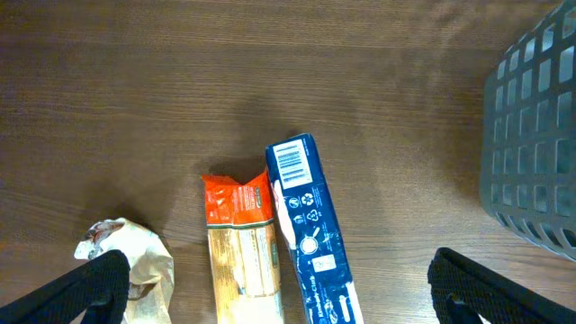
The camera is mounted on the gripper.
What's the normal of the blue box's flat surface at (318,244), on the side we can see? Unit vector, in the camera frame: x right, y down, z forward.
x=-0.07, y=-0.03, z=-1.00
